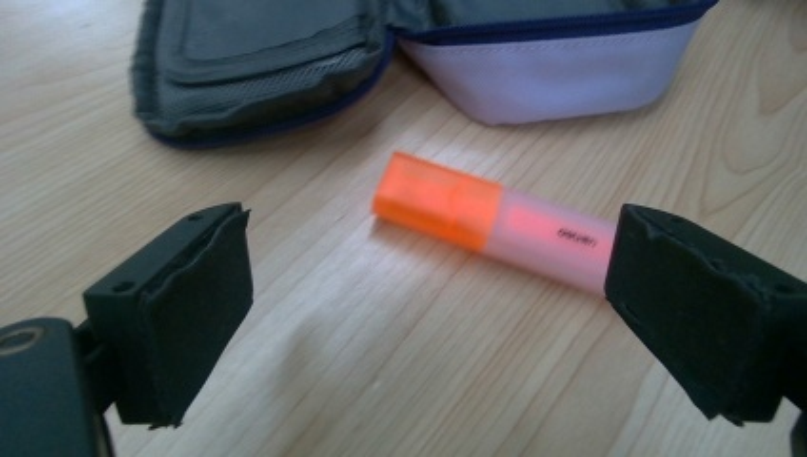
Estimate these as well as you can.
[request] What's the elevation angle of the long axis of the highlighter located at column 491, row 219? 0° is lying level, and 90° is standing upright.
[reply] 1°
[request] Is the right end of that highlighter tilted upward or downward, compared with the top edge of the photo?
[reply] down
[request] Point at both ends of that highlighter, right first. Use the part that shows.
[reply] column 614, row 264 and column 380, row 179
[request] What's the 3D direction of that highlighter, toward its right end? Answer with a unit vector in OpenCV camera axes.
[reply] x=0.93, y=0.35, z=-0.10
